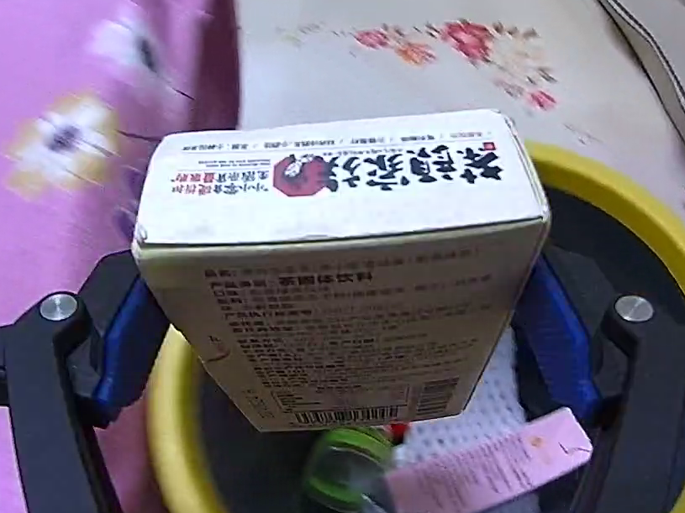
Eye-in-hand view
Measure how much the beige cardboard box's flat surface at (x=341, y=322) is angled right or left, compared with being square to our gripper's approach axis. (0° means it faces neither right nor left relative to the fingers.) Right by 4 degrees
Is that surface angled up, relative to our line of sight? No
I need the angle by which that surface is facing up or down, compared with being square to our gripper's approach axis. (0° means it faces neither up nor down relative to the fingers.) Down by 19 degrees
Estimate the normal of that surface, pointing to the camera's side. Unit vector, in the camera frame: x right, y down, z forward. x=0.06, y=0.81, z=-0.58
